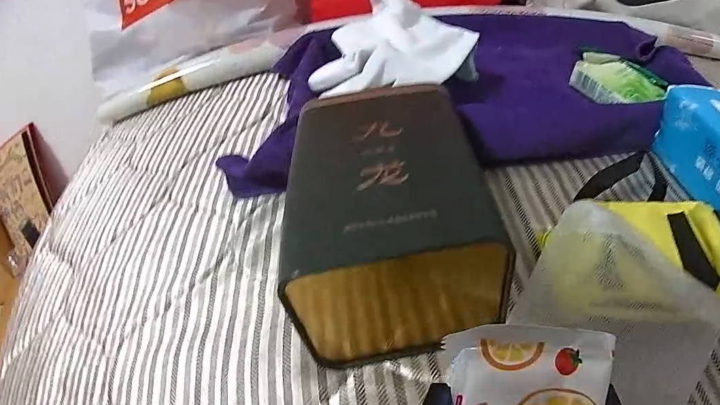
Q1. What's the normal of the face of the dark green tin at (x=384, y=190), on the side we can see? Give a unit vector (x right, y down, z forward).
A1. [-0.17, -0.75, -0.64]

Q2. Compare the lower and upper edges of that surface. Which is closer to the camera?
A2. The lower edge

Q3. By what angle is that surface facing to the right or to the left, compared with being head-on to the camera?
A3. To the left by 11°

